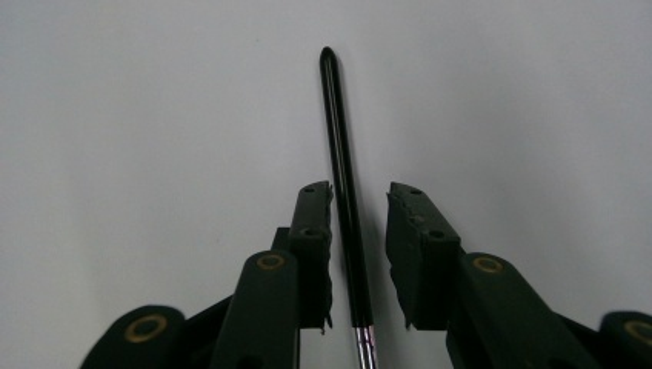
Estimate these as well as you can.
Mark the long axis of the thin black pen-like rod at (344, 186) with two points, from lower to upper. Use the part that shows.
(363, 327) and (325, 48)
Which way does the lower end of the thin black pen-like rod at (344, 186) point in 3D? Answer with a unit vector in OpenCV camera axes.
[0.12, 0.98, -0.17]
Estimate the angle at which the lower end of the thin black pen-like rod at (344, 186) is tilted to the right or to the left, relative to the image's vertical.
right by 8 deg
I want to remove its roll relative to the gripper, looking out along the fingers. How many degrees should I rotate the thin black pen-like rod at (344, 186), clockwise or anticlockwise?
turn it clockwise by 8 deg
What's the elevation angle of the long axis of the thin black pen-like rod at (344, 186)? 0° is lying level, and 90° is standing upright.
0 deg
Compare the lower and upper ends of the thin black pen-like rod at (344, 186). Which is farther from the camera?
upper
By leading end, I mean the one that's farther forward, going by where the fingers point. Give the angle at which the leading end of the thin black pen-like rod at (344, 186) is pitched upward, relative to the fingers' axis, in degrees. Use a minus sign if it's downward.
62
